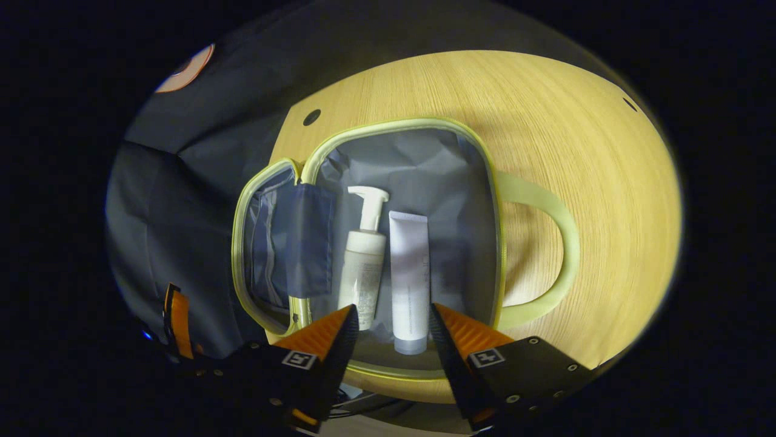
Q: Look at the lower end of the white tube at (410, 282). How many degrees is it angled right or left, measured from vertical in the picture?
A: 0 degrees
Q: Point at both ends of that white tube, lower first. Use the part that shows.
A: (409, 354) and (409, 210)
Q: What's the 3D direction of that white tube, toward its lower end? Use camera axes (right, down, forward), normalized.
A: [0.01, 0.99, -0.17]
